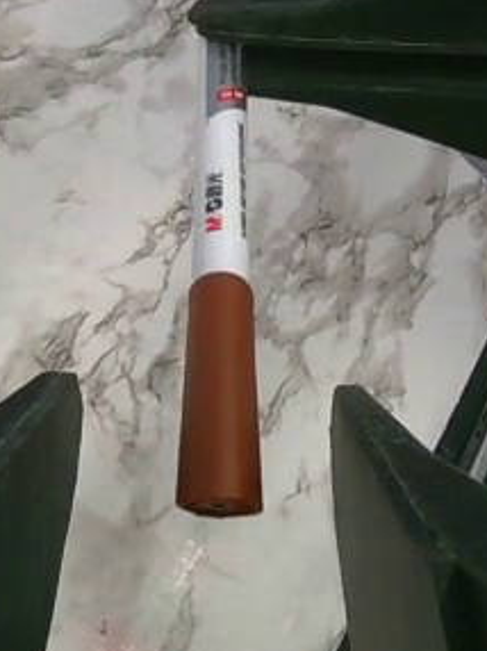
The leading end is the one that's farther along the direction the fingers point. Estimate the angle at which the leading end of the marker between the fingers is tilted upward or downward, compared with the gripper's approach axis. 0°.
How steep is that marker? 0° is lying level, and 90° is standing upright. 13°.
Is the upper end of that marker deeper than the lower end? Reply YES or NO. YES
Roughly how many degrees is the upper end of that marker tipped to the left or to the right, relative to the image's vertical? 0°.
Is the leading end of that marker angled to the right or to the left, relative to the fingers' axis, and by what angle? 0°.
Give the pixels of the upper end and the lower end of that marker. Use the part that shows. (221, 42) and (221, 515)
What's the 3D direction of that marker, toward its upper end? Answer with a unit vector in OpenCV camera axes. x=-0.01, y=-0.79, z=0.61
